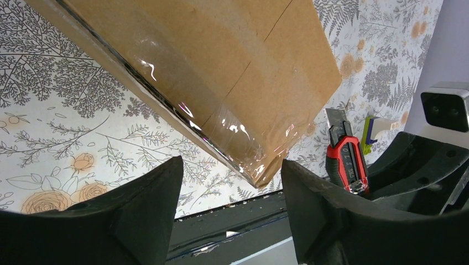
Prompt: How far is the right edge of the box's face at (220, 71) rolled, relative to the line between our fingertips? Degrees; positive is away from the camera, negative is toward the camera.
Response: 34

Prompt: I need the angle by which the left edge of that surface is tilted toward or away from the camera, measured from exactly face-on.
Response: toward by 31 degrees

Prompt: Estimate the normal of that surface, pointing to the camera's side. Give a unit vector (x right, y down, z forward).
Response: [0.56, 0.28, -0.78]

